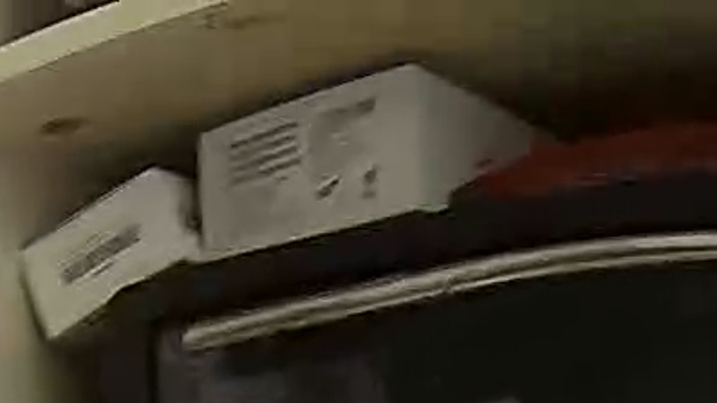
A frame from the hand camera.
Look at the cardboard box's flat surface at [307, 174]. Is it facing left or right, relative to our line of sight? left
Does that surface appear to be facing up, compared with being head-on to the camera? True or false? true
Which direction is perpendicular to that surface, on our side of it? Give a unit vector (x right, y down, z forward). x=-0.49, y=-0.24, z=-0.84
